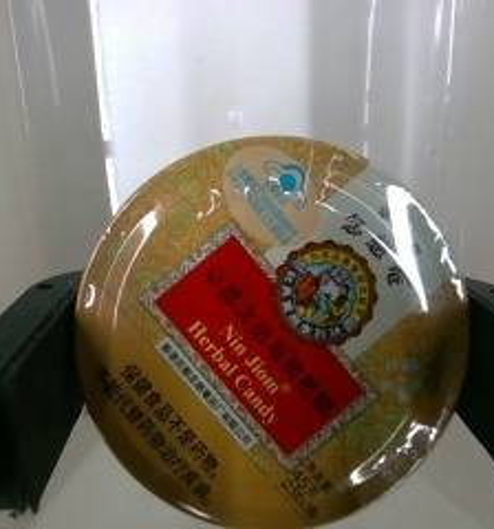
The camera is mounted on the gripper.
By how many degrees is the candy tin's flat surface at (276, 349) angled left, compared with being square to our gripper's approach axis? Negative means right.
1
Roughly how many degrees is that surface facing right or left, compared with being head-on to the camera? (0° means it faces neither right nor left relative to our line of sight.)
7° right.
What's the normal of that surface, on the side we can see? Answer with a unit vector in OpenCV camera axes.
[0.06, 0.07, -1.00]
